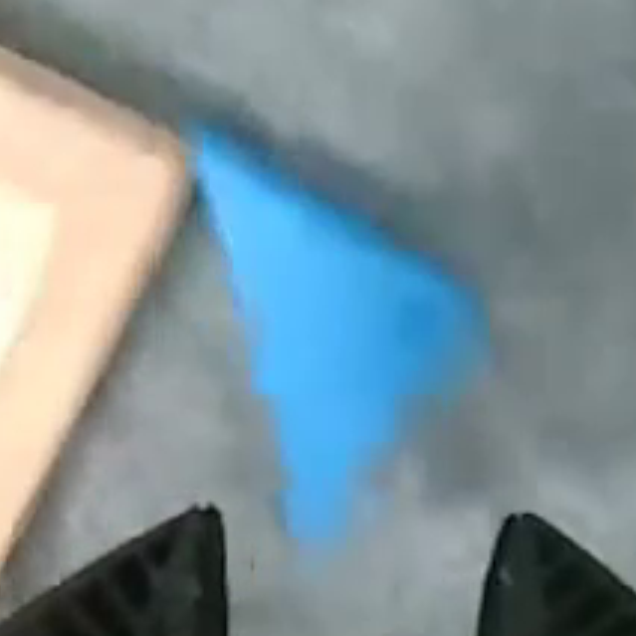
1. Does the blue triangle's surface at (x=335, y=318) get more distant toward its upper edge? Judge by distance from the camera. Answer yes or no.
no
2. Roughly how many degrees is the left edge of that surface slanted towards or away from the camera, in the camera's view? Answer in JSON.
{"direction": "towards", "degrees": 2}
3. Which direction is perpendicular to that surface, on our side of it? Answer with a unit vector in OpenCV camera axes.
x=0.02, y=0.36, z=-0.93
